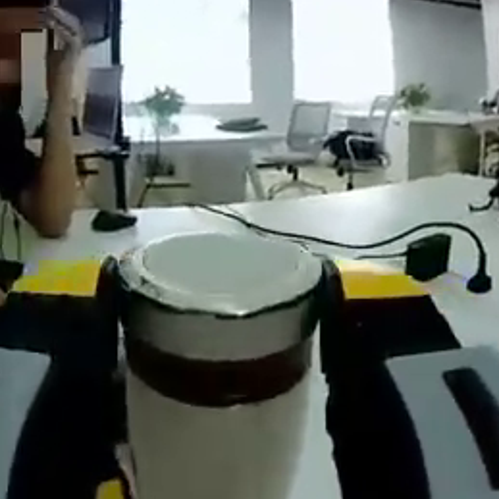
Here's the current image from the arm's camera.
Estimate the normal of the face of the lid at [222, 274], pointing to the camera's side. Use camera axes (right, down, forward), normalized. x=0.03, y=-0.89, z=-0.46
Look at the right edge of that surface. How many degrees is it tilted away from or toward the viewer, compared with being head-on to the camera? 2 degrees away
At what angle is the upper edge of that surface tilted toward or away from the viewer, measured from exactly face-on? 59 degrees away
